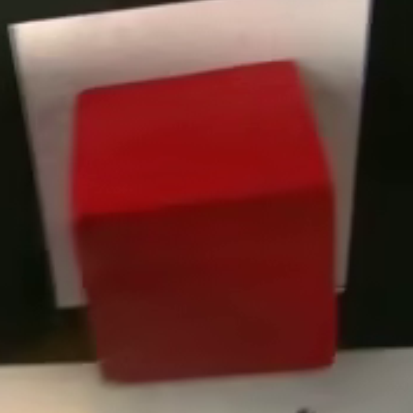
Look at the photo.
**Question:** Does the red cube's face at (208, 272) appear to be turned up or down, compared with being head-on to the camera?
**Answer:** Down.

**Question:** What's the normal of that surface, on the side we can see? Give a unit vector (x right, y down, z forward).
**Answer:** (0.10, 0.56, -0.82)

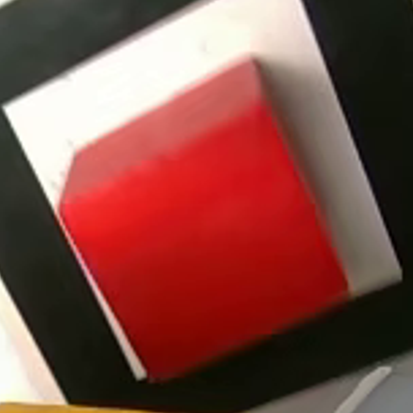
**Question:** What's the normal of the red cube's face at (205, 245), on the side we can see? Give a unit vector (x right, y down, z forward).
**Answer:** (0.02, 0.27, -0.96)

